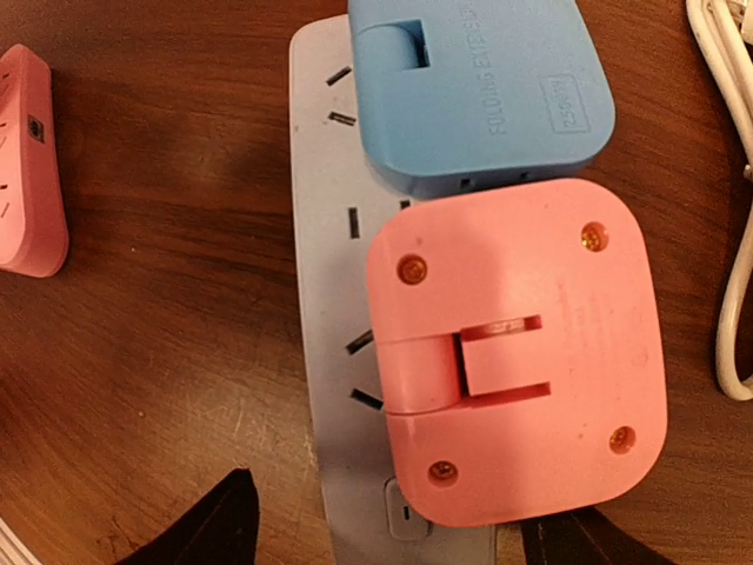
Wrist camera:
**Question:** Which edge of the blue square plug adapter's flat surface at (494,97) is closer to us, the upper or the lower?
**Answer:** lower

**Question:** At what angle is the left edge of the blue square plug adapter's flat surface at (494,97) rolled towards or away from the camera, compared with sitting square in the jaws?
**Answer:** away by 9°

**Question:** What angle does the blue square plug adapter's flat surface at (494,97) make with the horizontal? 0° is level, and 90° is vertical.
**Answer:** 2°

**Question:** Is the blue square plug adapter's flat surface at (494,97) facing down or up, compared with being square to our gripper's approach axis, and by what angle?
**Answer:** up by 28°

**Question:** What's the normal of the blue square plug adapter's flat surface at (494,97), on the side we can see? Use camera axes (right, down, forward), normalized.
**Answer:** [-0.18, -0.07, -0.98]

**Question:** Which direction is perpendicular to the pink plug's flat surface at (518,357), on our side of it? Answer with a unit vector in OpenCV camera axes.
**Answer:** [-0.21, -0.09, -0.97]

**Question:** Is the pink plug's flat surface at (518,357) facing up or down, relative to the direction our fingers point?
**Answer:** up

